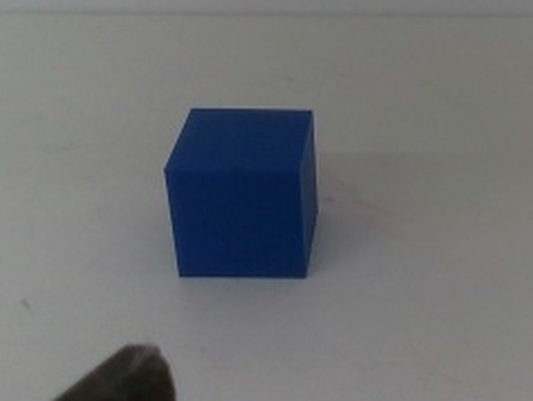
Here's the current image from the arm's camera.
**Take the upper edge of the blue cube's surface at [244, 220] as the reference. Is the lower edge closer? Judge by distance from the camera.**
No

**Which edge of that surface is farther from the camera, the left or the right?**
Left

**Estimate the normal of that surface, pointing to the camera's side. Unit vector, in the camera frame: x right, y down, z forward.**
(-0.11, 0.60, -0.80)

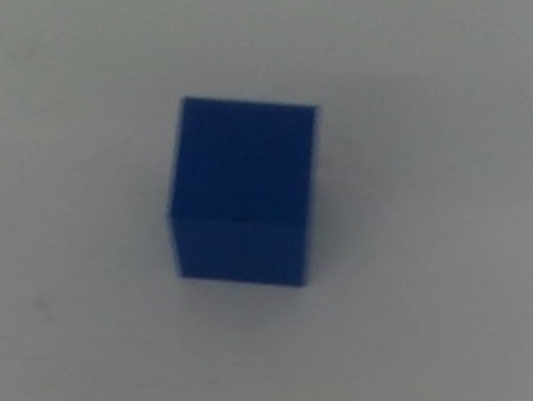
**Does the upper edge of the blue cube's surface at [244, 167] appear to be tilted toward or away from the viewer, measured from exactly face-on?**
Away

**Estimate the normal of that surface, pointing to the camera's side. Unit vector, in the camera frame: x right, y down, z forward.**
(0.04, -0.52, -0.85)

